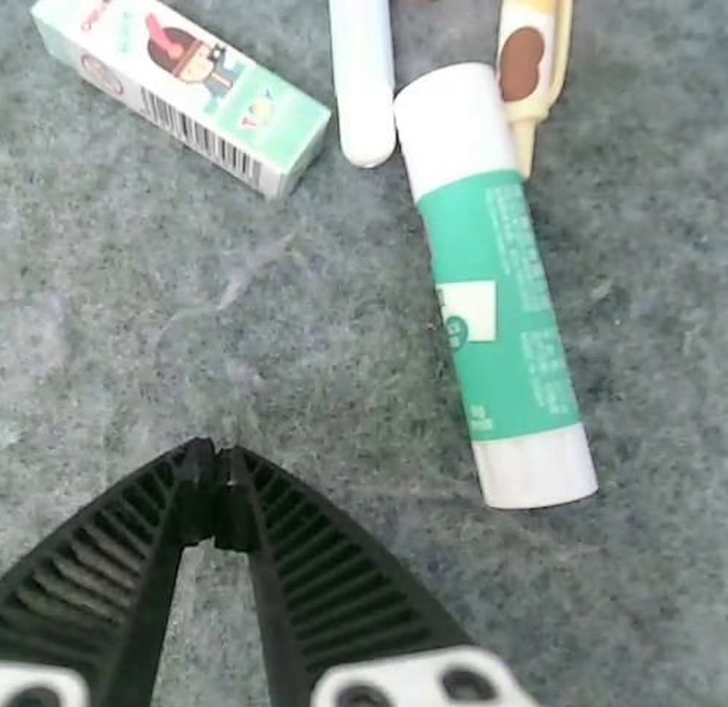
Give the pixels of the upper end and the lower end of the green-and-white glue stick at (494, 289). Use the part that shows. (436, 71) and (552, 505)
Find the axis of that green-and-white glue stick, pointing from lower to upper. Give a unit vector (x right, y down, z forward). [-0.24, -0.97, 0.06]
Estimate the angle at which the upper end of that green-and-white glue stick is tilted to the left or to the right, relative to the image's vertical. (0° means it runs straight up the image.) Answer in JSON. {"direction": "left", "degrees": 15}
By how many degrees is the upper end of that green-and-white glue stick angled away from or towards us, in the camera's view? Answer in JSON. {"direction": "away", "degrees": 6}
